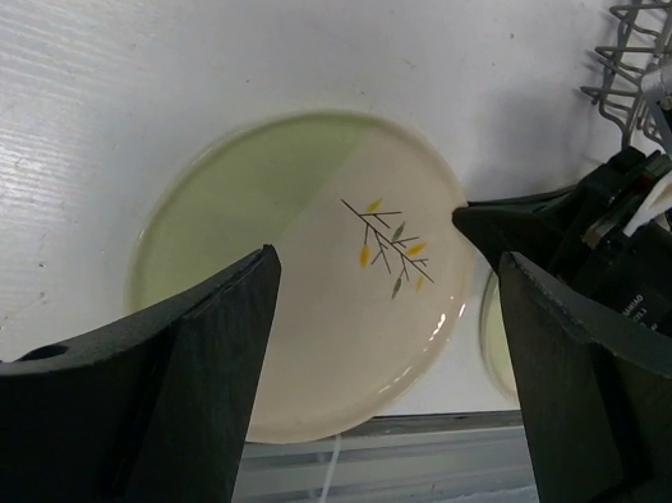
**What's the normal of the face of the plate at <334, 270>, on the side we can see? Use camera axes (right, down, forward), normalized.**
[0.34, 0.36, -0.87]

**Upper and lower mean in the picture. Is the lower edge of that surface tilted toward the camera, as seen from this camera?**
No.

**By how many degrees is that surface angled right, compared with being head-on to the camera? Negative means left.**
21

